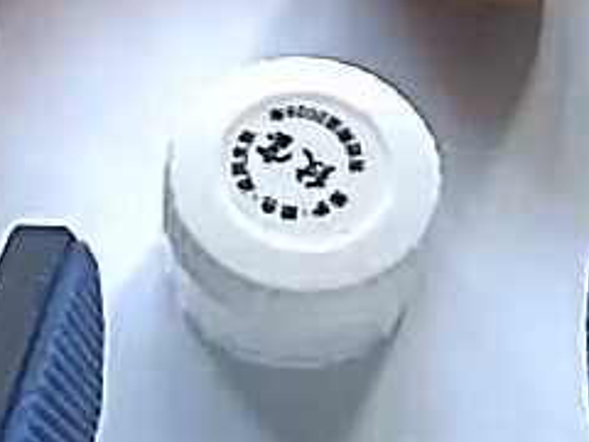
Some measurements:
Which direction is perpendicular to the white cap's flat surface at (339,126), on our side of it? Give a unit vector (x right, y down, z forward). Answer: (0.06, -0.43, -0.90)
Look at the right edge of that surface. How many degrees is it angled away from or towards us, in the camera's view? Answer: away by 5°
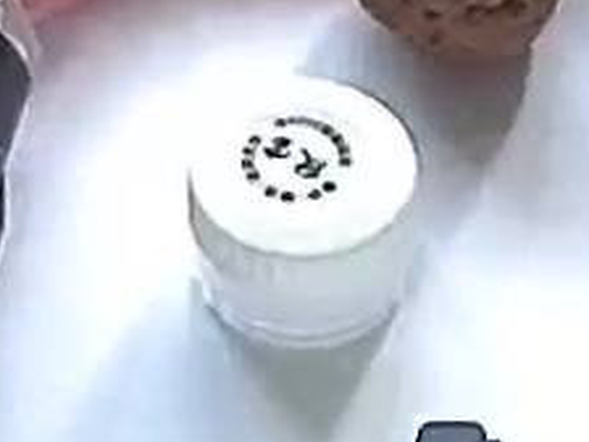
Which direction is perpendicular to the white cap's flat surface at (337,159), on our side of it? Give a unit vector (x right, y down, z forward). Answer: (0.02, -0.58, -0.81)
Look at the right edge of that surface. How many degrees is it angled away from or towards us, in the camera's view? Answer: away by 3°
